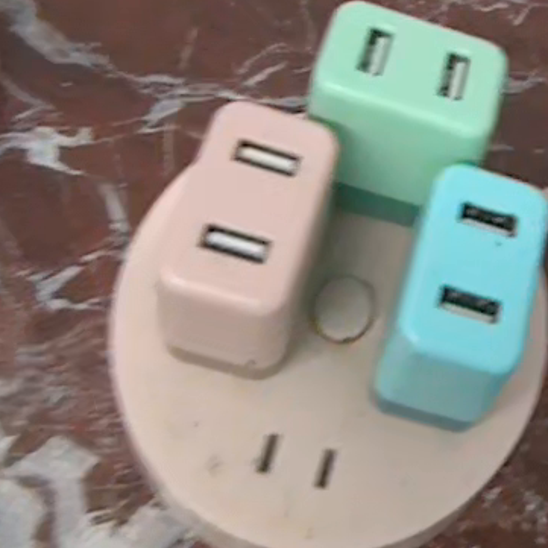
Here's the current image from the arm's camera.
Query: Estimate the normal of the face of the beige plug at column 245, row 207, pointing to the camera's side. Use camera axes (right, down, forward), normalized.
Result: (-0.02, -0.34, -0.94)
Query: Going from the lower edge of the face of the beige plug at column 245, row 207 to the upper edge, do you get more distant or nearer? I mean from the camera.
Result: More distant
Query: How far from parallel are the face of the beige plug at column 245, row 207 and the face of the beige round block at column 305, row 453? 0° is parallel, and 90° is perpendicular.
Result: 2°
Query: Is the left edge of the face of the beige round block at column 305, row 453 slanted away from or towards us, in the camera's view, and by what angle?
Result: Towards us by 1°
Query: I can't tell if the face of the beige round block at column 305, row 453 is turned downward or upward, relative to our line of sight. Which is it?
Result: Upward
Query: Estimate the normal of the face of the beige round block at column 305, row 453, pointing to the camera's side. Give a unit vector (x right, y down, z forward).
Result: (0.00, -0.32, -0.95)
